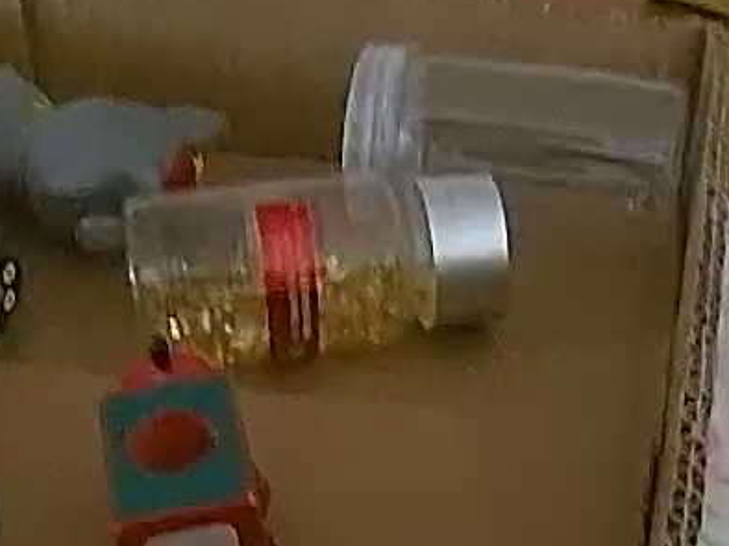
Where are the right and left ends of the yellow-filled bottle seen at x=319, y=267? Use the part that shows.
x=510, y=249 and x=129, y=290

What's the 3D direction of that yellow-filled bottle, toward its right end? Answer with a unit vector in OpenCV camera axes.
[0.98, -0.10, 0.17]

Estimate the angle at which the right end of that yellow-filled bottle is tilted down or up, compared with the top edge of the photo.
Up by 6°.

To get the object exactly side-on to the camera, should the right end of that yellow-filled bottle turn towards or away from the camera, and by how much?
Turn it towards the camera by 8°.

